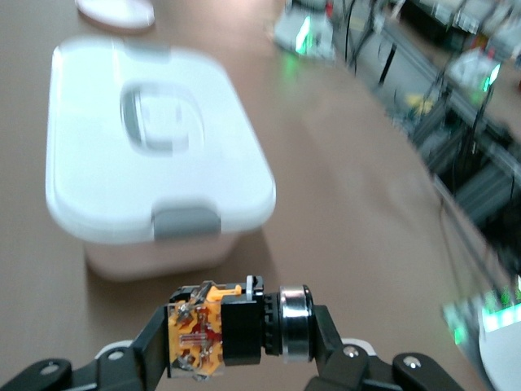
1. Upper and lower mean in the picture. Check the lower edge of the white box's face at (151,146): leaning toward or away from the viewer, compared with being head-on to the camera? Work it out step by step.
Normal (right, down, forward): [0.32, -0.61, -0.73]
Result: toward the viewer
